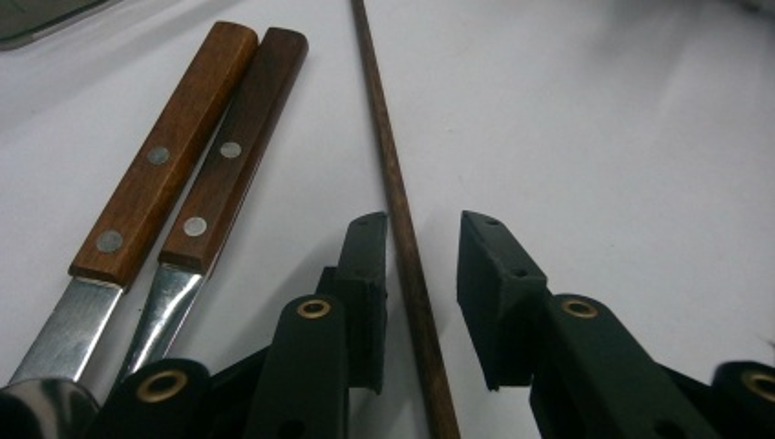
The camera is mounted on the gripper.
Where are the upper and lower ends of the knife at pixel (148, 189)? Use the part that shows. (239, 22) and (40, 387)
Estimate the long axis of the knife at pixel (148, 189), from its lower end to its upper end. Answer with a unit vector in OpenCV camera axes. (0.19, -0.87, 0.45)
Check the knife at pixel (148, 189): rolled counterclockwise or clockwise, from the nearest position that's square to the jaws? clockwise
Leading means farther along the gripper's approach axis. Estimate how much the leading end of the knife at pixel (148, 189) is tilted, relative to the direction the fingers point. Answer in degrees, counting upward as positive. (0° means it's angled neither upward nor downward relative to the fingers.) 45
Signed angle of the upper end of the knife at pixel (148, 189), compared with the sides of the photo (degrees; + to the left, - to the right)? -29
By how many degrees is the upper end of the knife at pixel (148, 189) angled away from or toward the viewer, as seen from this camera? away from the viewer by 24°
